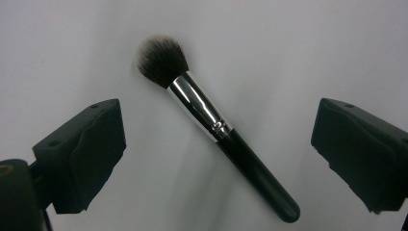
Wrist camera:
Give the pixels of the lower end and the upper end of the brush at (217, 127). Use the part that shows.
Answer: (296, 220) and (143, 41)
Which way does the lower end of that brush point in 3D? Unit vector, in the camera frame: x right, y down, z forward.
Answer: [0.65, 0.76, 0.06]
